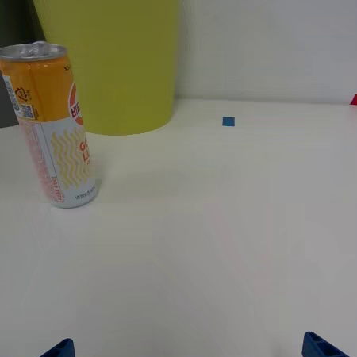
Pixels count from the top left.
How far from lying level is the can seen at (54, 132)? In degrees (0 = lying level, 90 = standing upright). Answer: 89 deg
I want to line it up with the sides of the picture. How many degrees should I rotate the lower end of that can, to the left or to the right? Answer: turn it left by 16 deg
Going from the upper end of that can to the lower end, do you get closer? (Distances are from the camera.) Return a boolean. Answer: false
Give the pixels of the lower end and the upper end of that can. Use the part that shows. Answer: (75, 206) and (27, 42)
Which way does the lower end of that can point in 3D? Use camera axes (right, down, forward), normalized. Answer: [0.02, 0.87, 0.50]
